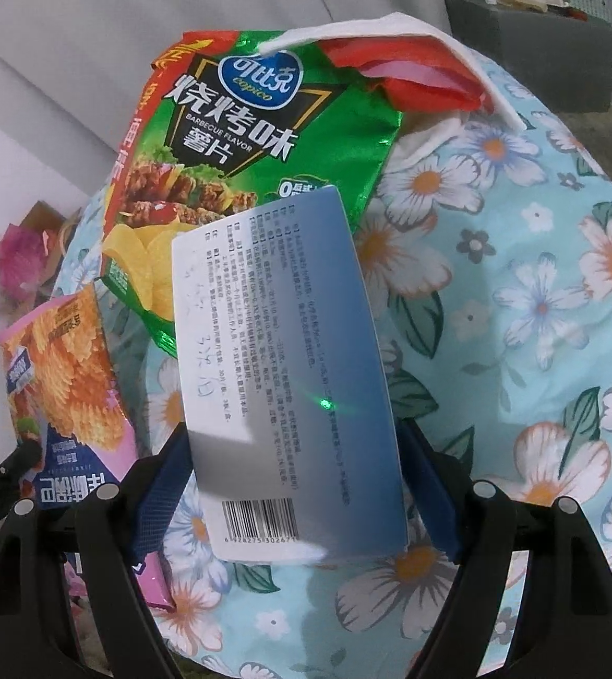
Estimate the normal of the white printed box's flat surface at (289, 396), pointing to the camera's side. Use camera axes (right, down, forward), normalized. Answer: [-0.22, -0.16, -0.96]
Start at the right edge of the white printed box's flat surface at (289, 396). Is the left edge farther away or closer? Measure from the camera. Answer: Farther away.
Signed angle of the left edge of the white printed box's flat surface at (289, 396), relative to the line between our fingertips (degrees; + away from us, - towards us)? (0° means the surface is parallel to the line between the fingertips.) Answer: 15
